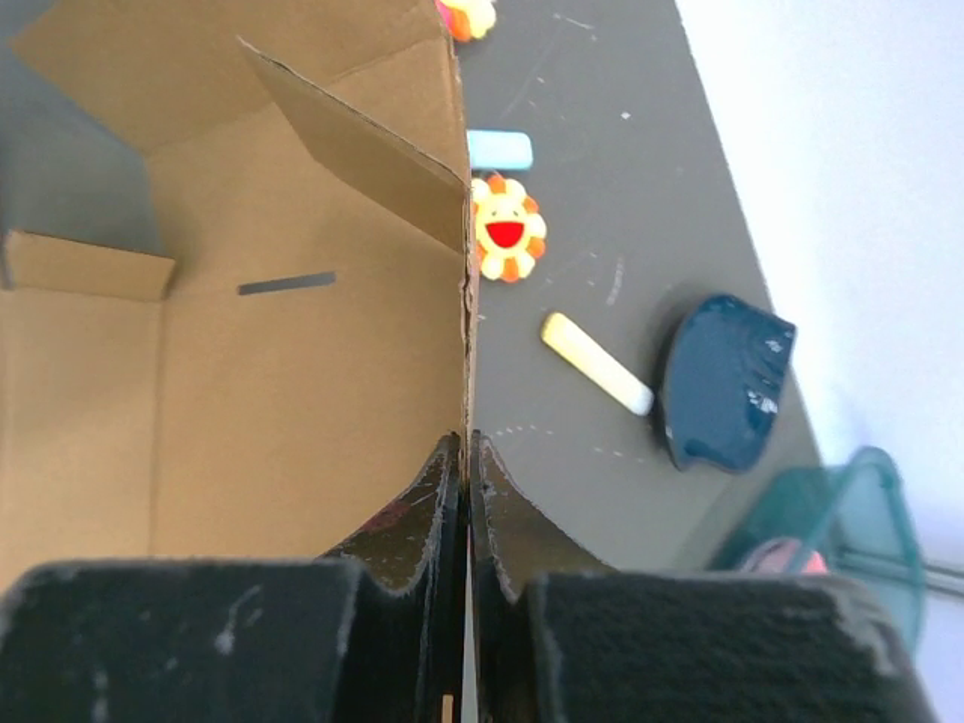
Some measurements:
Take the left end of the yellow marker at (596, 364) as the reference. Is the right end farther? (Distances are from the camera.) Yes
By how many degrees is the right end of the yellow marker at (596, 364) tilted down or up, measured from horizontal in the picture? 40 deg down
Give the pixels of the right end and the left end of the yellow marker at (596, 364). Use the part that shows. (650, 409) and (544, 321)
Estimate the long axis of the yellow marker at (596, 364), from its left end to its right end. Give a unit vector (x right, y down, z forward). (0.70, 0.50, 0.51)
